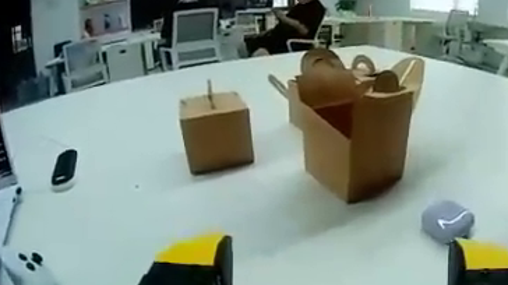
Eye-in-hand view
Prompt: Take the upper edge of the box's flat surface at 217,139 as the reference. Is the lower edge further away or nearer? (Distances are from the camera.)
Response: Further away

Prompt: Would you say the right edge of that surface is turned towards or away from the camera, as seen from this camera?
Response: Away

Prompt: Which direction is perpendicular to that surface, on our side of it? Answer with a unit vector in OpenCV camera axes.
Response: x=0.26, y=0.40, z=-0.88

